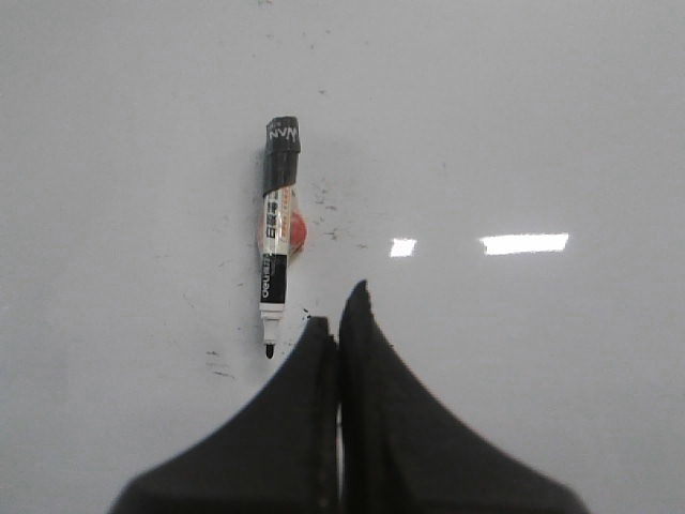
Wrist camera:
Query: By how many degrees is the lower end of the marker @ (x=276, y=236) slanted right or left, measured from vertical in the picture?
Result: 3° left
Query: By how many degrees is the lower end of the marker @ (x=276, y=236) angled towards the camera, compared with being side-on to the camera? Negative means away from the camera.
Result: 5
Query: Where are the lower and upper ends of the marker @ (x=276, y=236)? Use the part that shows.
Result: (x=269, y=358) and (x=282, y=116)
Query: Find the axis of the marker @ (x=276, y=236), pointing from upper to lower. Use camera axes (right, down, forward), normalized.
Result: (-0.04, 1.00, -0.05)
